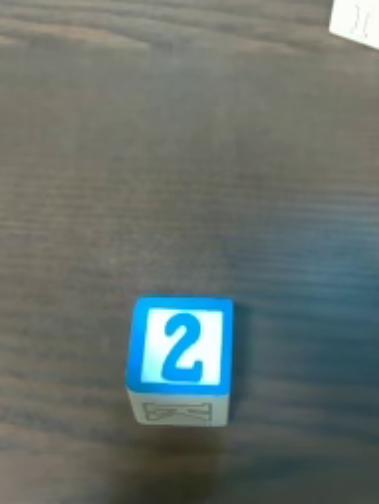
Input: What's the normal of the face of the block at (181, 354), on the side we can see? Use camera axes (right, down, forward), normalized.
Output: [-0.08, -0.44, -0.89]
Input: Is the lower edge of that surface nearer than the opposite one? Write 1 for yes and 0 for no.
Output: 1
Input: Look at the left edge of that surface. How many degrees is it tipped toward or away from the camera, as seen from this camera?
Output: away by 5 deg
